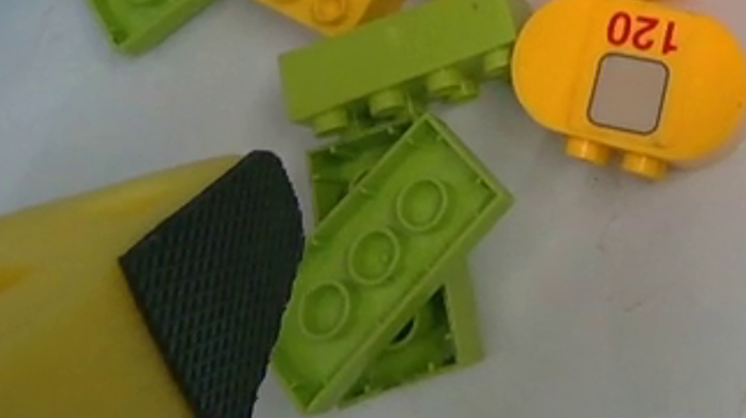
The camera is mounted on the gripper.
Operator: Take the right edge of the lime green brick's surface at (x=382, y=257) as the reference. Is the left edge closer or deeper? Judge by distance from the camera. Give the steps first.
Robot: Normal (right, down, forward): [-0.39, -0.12, -0.91]
Result: deeper
